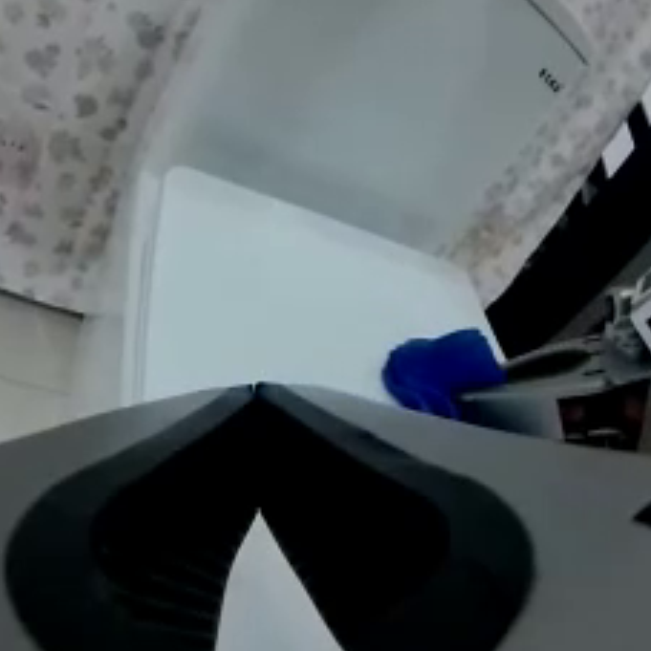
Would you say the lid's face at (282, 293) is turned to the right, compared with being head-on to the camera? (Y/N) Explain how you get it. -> Normal (right, down, forward): (0.61, -0.45, -0.65)
Result: Y
